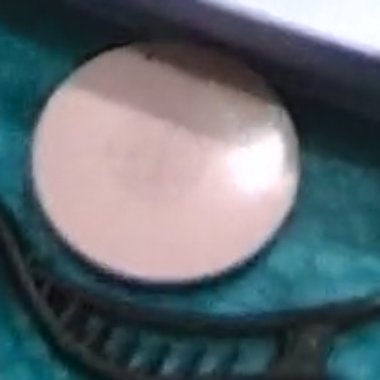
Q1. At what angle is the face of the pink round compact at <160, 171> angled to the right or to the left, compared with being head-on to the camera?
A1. to the left by 7 degrees

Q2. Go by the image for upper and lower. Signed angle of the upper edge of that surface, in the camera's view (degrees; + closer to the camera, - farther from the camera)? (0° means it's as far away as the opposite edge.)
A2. -7

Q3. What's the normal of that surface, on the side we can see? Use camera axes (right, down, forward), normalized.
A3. [-0.10, -0.10, -0.99]

